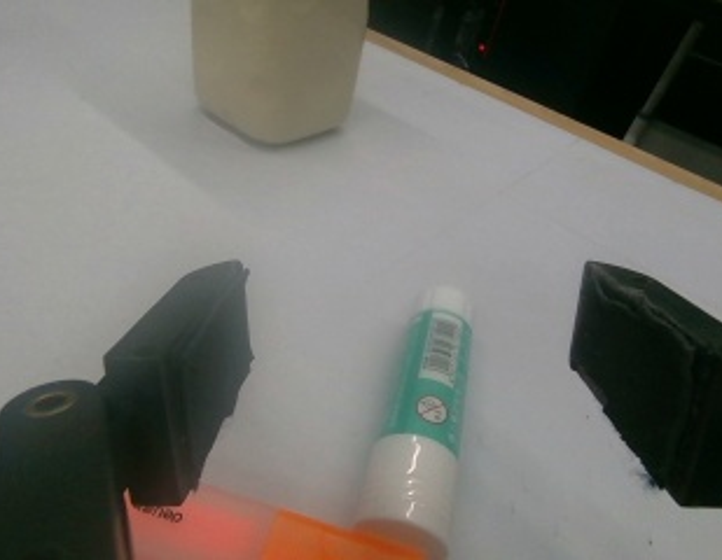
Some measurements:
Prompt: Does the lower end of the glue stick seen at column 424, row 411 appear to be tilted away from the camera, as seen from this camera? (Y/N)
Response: N

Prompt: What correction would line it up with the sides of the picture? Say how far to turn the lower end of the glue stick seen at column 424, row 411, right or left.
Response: Turn it 11 degrees right.

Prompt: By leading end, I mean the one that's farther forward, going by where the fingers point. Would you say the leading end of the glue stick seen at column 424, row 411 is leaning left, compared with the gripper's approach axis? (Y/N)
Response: N

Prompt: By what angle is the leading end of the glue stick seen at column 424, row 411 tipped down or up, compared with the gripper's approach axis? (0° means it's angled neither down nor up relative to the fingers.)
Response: 21 degrees up.

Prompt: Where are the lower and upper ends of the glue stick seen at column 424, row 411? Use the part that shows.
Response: column 398, row 550 and column 448, row 287

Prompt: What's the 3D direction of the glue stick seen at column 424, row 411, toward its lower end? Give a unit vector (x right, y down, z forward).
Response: x=-0.24, y=0.60, z=-0.76

